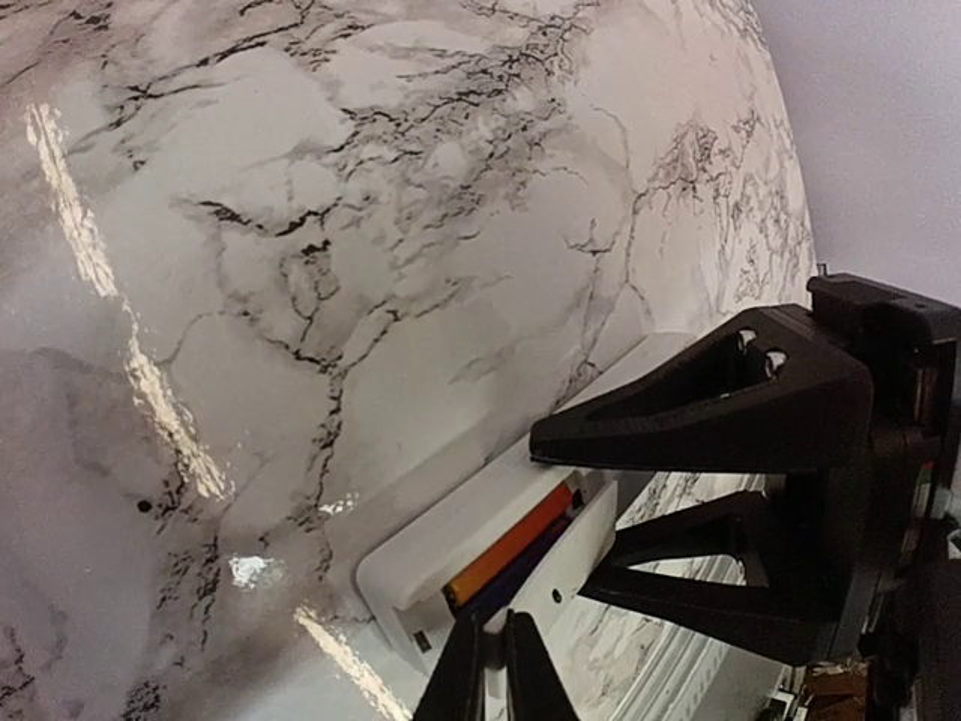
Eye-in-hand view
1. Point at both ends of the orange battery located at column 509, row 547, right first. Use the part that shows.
column 570, row 489 and column 446, row 602
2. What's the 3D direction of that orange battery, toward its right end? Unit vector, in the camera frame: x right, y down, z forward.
[0.69, -0.42, 0.59]
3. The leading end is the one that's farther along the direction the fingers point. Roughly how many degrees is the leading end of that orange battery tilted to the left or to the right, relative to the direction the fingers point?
43° right
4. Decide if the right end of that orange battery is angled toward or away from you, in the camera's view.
Away
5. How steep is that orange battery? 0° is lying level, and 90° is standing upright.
2°
